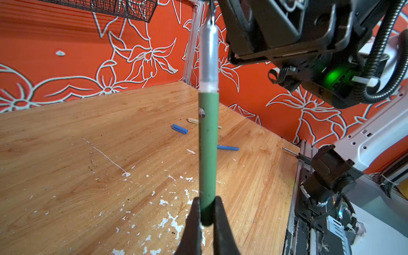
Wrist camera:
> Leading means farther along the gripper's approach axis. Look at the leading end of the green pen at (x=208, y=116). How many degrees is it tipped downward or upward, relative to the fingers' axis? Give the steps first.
Ends: upper (x=210, y=0); lower (x=207, y=225)
Axis, lower to upper (right, down, forward): [0.01, -0.99, -0.17]
Fingers: [0.01, -0.48, 0.88]
Result: up by 71°
